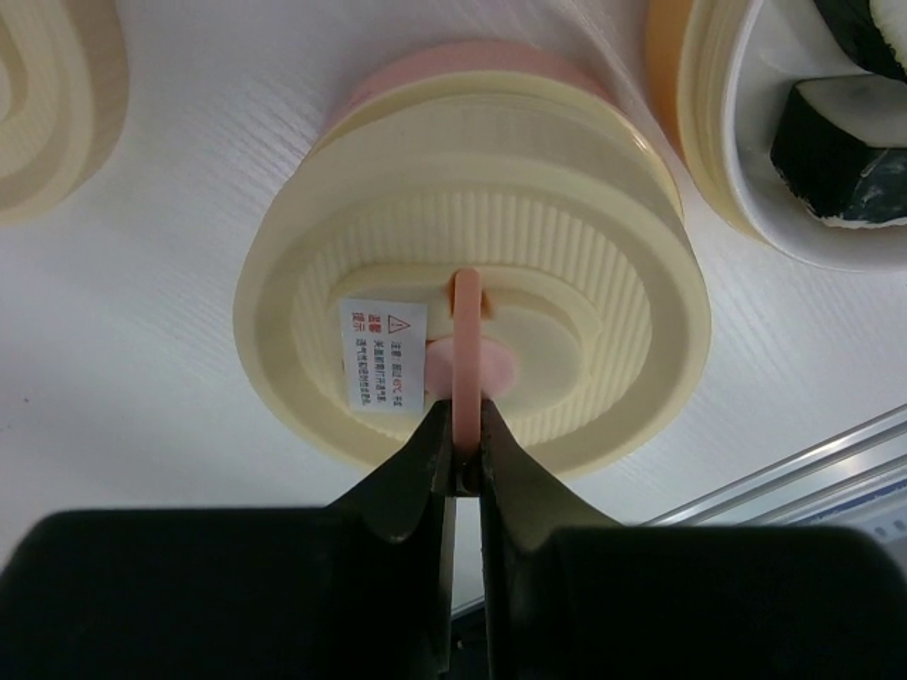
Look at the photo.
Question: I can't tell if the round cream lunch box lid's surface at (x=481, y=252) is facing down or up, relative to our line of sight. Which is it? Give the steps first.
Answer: Normal (right, down, forward): [-0.02, 0.70, -0.72]
Result: Down

